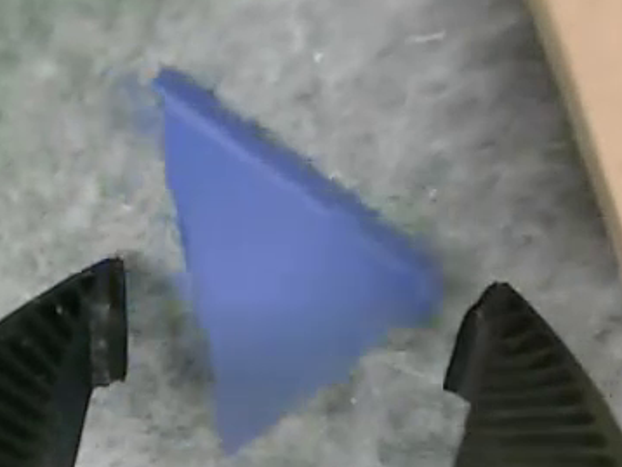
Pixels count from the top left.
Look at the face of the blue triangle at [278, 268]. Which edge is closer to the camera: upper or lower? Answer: upper
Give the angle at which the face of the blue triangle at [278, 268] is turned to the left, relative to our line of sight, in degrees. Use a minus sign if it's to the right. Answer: -3
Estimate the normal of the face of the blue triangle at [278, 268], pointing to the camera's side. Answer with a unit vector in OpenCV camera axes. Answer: (0.08, 0.54, -0.84)
